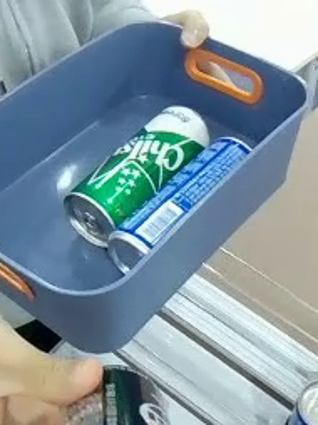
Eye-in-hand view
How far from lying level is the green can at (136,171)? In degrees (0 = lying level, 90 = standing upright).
0°.
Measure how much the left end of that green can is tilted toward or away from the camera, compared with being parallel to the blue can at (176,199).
1° toward the camera.
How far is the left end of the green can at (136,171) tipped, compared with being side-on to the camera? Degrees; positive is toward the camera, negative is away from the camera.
32
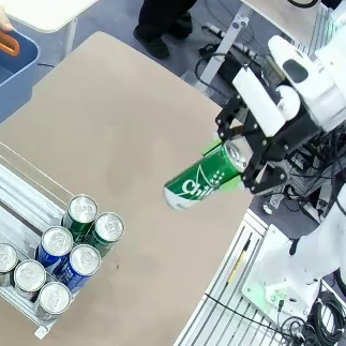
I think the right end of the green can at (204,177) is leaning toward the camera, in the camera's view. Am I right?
Yes.
